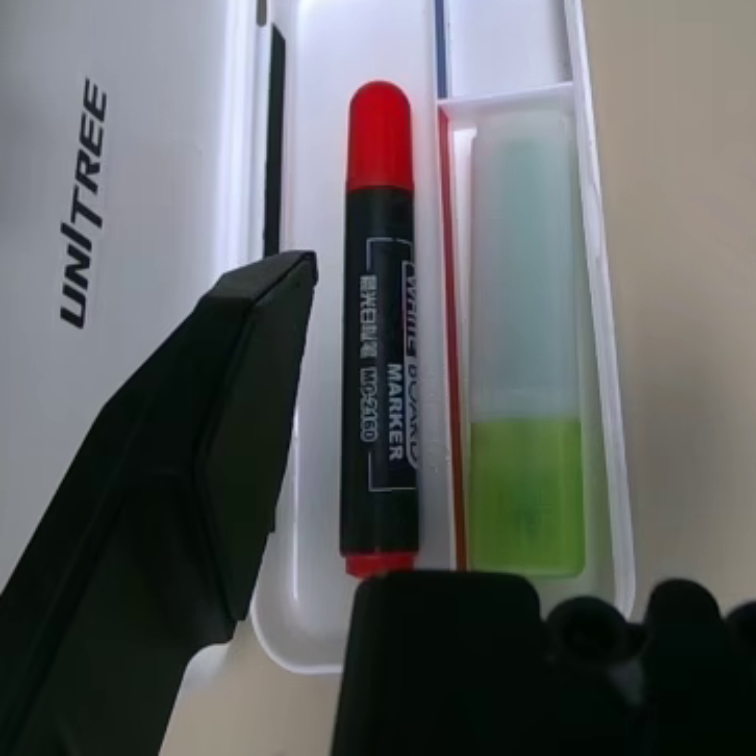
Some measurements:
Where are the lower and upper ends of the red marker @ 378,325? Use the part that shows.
380,576 and 378,83

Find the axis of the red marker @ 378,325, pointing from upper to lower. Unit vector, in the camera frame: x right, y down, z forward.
x=0.01, y=0.98, z=-0.17

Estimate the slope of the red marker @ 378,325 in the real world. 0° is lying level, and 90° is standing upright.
1 degree

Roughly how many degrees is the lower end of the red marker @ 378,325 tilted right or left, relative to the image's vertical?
0 degrees

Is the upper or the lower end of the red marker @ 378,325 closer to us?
the lower end

